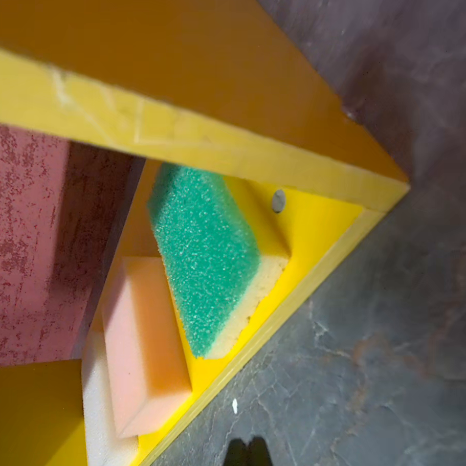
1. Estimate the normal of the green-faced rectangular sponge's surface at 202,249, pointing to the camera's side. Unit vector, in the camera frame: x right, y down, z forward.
(-0.83, -0.07, -0.56)
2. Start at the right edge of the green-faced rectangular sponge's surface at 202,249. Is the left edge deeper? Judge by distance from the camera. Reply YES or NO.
YES
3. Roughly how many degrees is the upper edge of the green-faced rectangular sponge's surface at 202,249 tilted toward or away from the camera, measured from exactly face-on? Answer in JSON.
{"direction": "away", "degrees": 5}
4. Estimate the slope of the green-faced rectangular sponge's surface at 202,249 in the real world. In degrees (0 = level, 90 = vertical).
2°.
